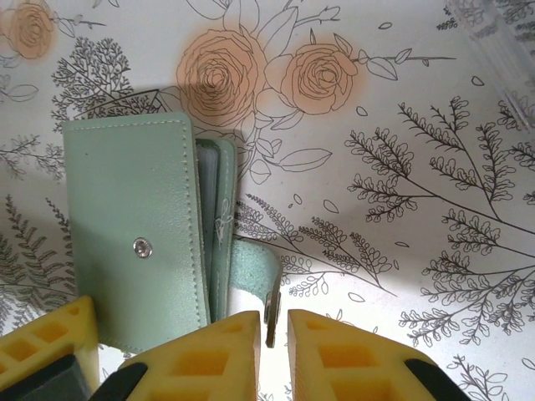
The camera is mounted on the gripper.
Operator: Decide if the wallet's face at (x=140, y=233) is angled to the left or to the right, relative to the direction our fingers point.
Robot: Left
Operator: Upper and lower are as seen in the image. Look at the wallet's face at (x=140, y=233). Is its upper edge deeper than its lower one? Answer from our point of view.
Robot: No
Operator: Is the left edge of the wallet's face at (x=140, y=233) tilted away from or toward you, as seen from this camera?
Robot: Away
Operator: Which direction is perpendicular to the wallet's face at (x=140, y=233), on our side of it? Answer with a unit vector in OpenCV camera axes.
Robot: x=-0.39, y=0.17, z=-0.91
